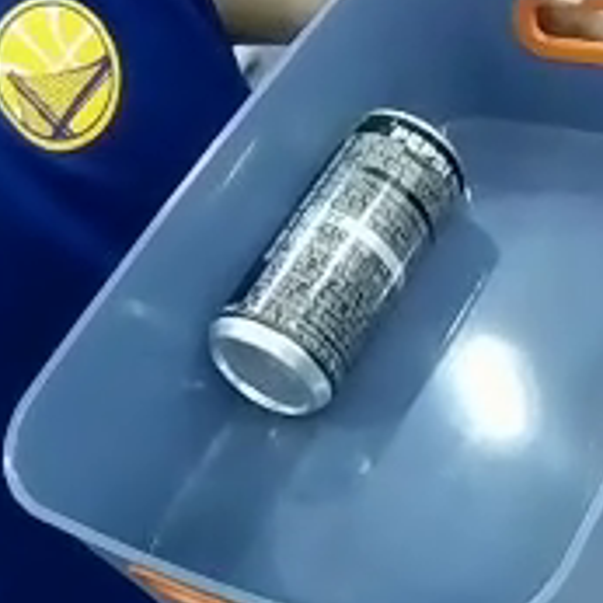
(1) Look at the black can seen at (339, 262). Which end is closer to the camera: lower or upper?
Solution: the lower end
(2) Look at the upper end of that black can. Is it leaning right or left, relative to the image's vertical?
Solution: right
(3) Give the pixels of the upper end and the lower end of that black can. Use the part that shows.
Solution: (433, 127) and (247, 398)
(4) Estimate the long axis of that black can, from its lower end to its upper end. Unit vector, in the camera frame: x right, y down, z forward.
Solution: (0.51, -0.76, 0.40)
